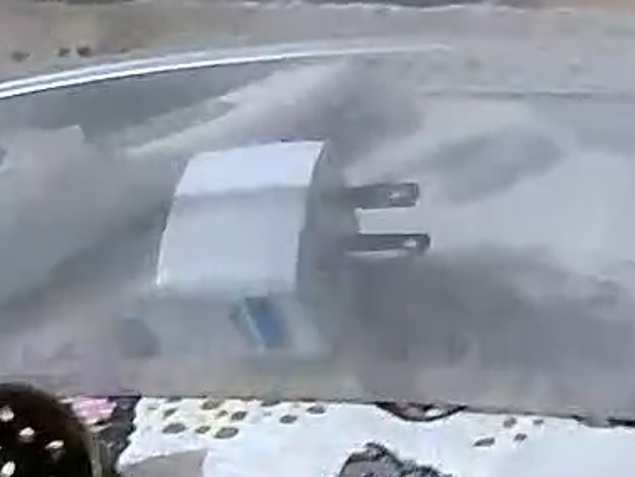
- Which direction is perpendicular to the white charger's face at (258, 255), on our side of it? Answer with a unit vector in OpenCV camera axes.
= x=-0.28, y=0.55, z=-0.78
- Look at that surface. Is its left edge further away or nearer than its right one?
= further away
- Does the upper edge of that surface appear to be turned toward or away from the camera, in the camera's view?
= toward
